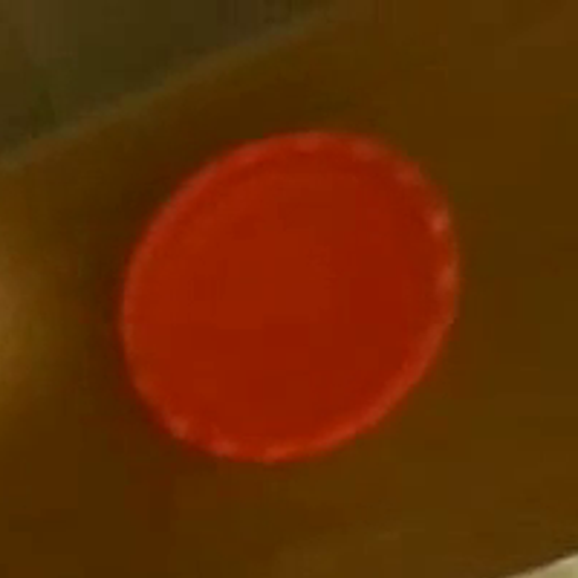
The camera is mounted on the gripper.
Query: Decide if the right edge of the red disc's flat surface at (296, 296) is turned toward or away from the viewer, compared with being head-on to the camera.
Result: away from the viewer
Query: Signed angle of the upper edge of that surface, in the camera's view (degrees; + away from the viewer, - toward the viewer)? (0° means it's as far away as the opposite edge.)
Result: -3
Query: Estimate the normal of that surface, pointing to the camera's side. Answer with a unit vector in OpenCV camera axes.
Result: (0.22, 0.05, -0.97)
